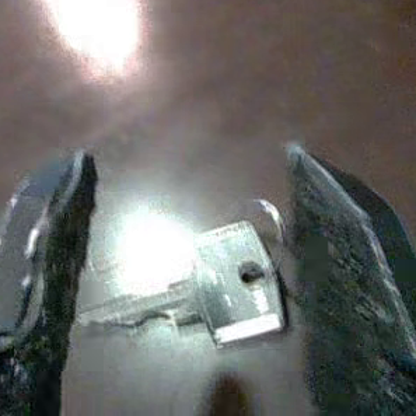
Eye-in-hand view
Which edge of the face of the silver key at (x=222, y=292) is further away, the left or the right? Left.
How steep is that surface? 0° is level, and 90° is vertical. 1°.
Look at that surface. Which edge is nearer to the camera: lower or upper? Lower.
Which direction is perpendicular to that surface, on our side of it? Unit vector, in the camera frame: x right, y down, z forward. [-0.25, -0.52, -0.82]
